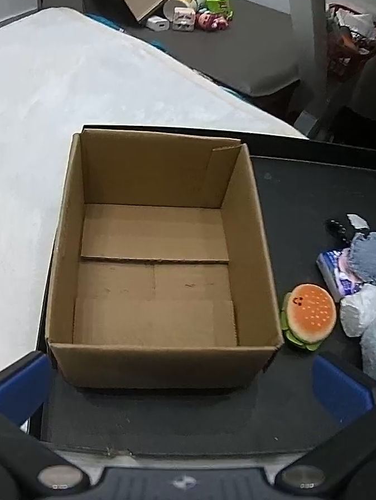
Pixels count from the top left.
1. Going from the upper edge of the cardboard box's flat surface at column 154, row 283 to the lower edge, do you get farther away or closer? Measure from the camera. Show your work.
Normal (right, down, forward): (0.12, -0.53, -0.84)
Result: closer
